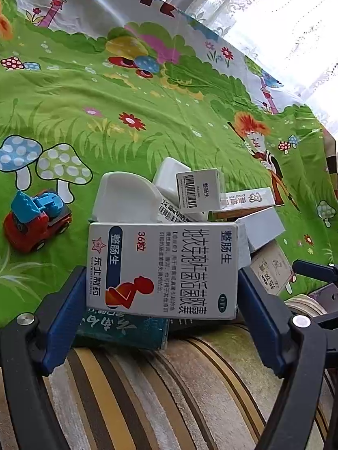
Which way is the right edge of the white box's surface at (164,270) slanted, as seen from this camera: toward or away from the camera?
toward

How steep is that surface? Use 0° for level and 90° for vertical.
47 degrees

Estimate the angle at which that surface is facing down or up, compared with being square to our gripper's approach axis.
31 degrees up

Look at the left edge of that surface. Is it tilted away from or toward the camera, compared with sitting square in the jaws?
away

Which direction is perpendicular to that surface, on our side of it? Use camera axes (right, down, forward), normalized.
(-0.14, -0.18, -0.97)

